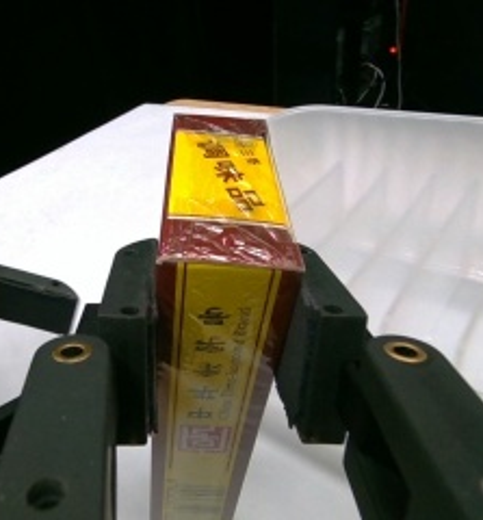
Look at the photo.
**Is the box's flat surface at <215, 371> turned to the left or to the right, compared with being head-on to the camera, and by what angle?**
5° right.

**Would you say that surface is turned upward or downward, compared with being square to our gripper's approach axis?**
Down.

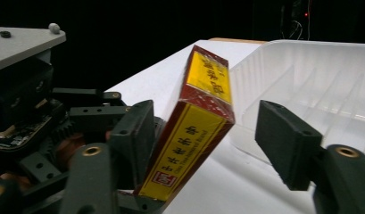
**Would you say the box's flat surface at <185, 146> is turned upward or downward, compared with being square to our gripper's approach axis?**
Down.

